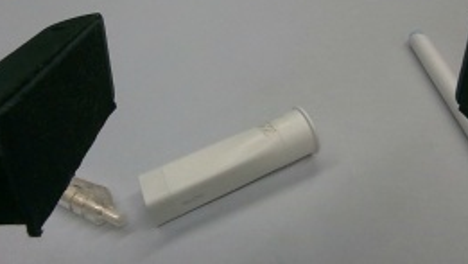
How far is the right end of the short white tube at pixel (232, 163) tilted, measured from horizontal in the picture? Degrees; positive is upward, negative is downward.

26

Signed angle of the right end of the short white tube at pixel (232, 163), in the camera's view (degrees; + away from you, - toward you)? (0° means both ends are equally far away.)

5

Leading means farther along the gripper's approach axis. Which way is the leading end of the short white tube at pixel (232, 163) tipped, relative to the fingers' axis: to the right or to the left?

right

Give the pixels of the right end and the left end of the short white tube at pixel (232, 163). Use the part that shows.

(312, 124) and (146, 204)

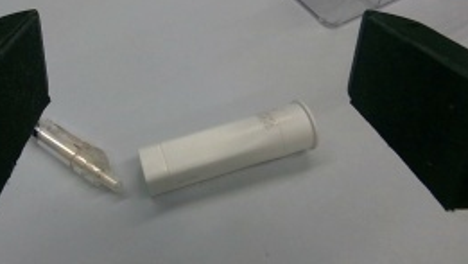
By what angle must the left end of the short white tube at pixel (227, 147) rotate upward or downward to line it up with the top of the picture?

turn it 17° up

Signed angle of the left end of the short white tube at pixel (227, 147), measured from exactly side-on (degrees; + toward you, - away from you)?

11

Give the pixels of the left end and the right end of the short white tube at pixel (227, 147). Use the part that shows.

(143, 173) and (313, 121)

